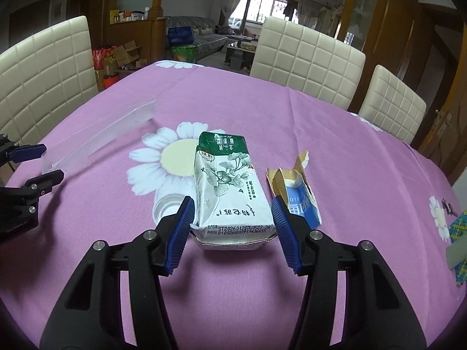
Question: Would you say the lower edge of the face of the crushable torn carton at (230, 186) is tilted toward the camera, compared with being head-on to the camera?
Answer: yes

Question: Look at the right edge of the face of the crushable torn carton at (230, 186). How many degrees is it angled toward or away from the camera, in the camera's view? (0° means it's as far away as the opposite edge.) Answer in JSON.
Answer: {"direction": "away", "degrees": 17}

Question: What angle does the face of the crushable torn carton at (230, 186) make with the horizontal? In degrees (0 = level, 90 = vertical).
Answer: 5 degrees

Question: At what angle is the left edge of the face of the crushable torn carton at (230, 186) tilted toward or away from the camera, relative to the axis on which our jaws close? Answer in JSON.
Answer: {"direction": "toward", "degrees": 13}

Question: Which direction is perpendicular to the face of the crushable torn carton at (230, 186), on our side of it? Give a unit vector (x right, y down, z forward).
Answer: (0.23, -0.68, -0.70)

